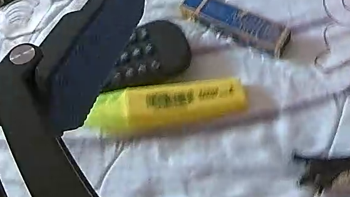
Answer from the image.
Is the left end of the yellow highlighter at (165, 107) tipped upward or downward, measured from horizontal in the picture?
downward

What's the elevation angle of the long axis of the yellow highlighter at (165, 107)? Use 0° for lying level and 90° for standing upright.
3 deg

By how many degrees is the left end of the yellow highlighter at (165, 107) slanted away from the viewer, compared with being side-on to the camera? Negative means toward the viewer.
7

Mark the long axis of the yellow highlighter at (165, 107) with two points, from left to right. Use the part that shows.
(81, 116) and (249, 91)

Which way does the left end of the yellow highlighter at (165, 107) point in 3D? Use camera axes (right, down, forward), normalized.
x=-0.97, y=0.21, z=0.08

